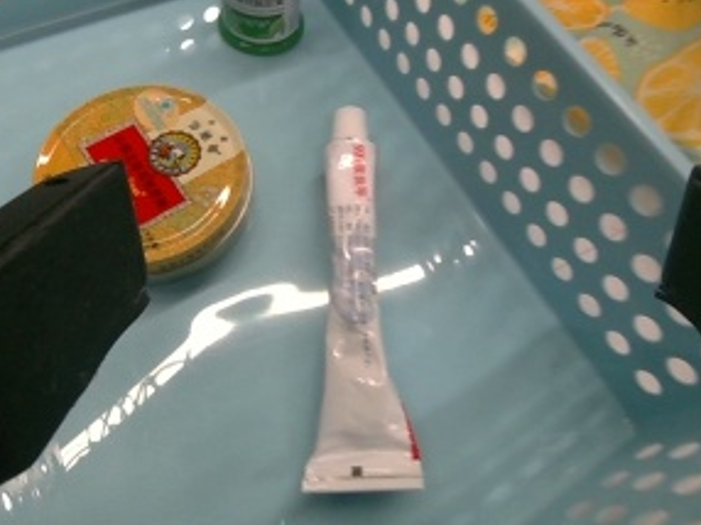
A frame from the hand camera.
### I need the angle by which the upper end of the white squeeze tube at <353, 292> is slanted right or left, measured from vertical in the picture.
2° left

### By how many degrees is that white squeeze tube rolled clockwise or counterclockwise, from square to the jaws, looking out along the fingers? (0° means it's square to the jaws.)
4° counterclockwise

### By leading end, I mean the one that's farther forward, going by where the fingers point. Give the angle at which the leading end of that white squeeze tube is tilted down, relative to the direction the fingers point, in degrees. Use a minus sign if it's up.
-50

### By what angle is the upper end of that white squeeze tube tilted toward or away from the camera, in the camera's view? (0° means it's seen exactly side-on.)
18° away

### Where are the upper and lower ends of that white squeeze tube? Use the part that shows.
<346, 106> and <362, 492>

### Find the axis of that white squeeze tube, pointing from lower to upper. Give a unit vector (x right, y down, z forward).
[-0.04, -0.94, 0.33]

